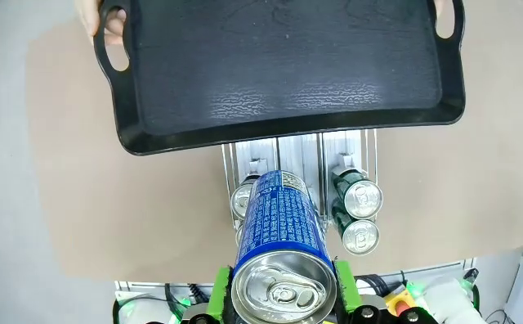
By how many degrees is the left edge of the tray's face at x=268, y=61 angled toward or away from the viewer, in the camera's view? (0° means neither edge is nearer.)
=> away from the viewer by 3 degrees
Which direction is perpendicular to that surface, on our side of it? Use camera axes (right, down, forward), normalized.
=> [-0.08, 0.19, -0.98]
